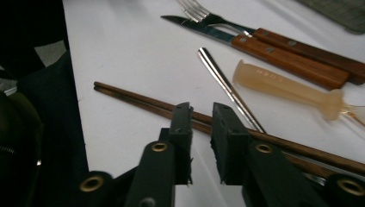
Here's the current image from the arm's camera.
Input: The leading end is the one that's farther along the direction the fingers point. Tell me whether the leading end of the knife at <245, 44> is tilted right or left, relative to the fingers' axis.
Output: left
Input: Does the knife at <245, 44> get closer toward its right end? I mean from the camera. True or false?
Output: true
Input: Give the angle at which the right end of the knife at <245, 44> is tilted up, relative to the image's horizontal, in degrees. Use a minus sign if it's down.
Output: -20
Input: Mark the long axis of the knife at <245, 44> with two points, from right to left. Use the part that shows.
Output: <346, 81> and <162, 14>
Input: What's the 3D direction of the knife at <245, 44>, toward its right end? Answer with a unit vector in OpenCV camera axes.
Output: (0.69, 0.49, -0.53)
